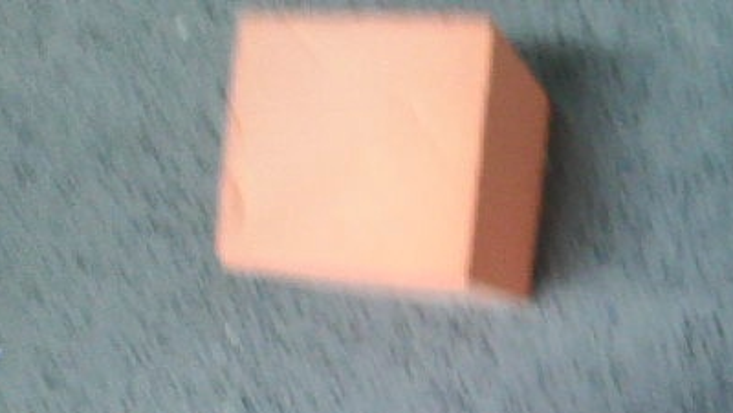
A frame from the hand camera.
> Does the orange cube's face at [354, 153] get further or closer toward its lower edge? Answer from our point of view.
closer
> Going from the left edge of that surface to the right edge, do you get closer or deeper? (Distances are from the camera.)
closer
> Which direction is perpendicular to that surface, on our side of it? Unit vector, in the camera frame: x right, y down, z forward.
(-0.39, -0.19, -0.90)
